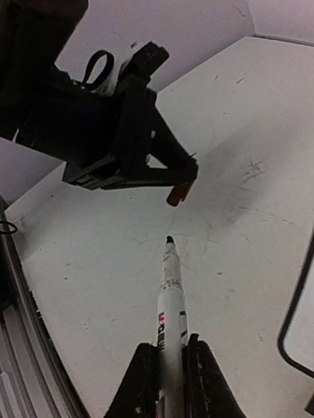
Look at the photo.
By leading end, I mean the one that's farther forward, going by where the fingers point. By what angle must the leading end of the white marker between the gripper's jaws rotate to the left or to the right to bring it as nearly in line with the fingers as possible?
0°.
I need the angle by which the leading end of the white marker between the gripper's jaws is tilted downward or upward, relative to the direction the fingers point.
4° downward.
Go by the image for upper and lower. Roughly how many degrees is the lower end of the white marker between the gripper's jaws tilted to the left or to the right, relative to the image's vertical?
0°.
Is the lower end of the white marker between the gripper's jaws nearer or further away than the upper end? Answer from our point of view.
Nearer.
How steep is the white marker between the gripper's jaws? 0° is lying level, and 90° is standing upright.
23°.
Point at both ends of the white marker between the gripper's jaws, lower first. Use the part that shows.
(x=172, y=417) and (x=172, y=237)
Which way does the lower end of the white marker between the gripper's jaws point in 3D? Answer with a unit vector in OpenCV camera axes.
x=-0.04, y=0.41, z=-0.91
